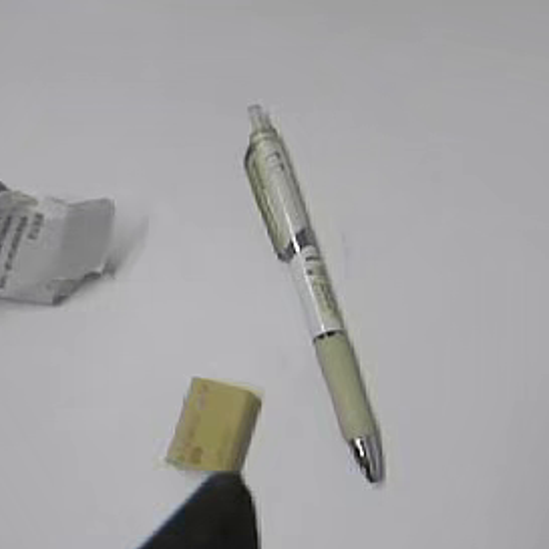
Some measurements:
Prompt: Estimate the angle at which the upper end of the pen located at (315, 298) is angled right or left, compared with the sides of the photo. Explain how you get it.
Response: Ends: upper (247, 108); lower (380, 481)
Result: 20 degrees left

